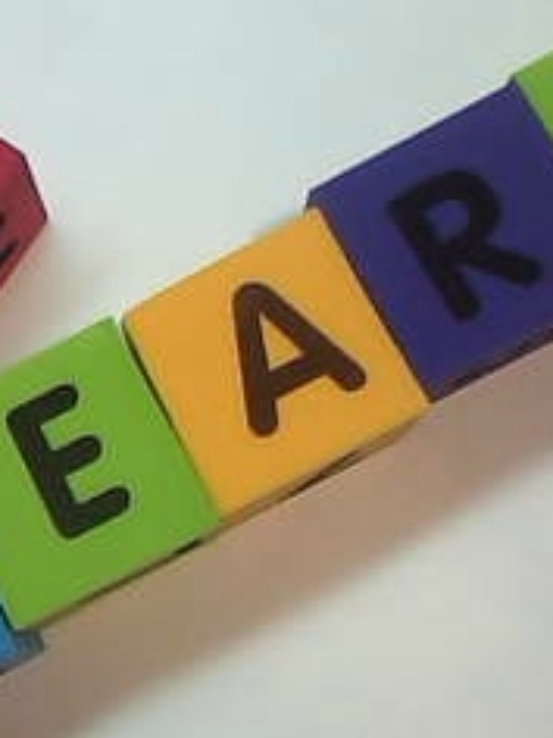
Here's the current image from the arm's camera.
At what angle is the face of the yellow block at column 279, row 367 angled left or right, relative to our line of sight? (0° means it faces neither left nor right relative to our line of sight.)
right by 3°
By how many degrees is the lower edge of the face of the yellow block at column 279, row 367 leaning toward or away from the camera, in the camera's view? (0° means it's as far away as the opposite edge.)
toward by 9°
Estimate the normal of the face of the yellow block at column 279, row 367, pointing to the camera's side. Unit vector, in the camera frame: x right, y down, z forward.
(0.05, -0.16, -0.99)
